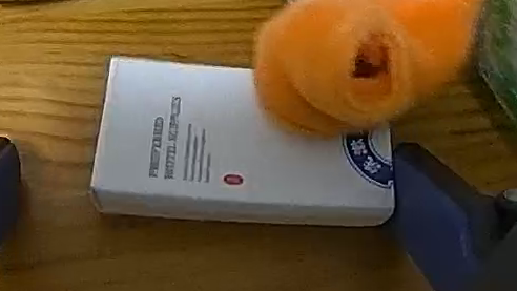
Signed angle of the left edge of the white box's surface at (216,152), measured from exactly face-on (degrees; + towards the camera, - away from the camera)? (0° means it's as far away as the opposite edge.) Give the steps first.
Normal (right, down, forward): [0.06, -0.33, -0.94]
Result: 1

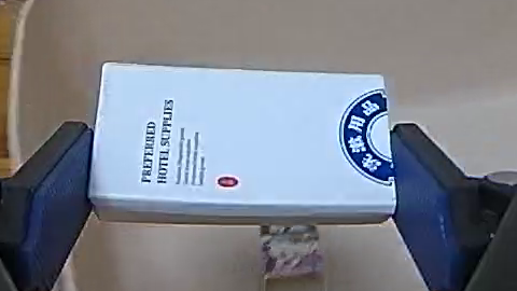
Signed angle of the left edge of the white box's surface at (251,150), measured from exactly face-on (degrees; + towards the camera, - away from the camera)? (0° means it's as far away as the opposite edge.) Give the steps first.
Normal (right, down, forward): [0.08, -0.46, -0.89]
Result: 5

